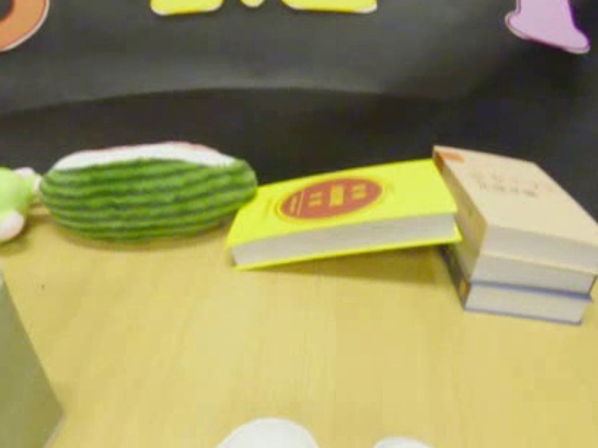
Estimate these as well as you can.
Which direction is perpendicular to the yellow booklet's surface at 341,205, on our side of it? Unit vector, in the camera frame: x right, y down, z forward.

(-0.29, -0.85, -0.44)

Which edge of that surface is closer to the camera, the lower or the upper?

the lower edge

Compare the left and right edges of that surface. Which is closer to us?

the right edge

